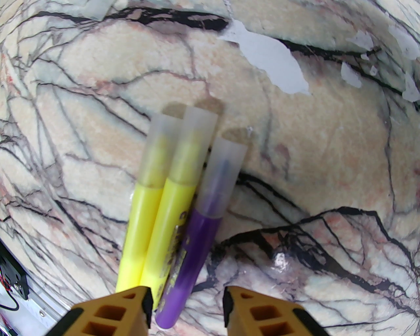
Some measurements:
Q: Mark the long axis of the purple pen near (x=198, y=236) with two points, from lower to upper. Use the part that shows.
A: (x=161, y=327) and (x=231, y=140)
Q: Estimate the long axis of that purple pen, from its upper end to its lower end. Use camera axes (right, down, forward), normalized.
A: x=-0.31, y=0.94, z=0.15
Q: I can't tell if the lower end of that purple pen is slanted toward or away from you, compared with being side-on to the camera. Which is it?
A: away from me
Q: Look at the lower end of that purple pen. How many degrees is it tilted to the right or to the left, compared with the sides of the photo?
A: 21 deg to the left
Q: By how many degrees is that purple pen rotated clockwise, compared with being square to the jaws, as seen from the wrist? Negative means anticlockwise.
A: 18
